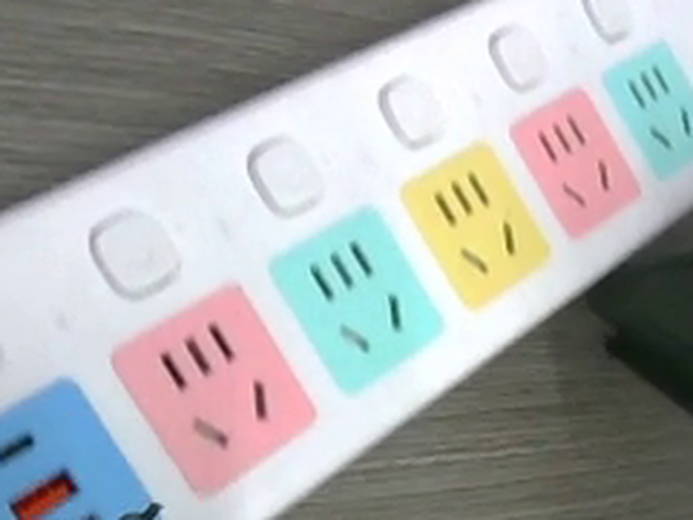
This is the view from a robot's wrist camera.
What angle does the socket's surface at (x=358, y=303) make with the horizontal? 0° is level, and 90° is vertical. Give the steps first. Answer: Normal (right, down, forward): [0.47, -0.32, -0.82]
Up: [0.50, -0.32, -0.81]
Result: 2 degrees.
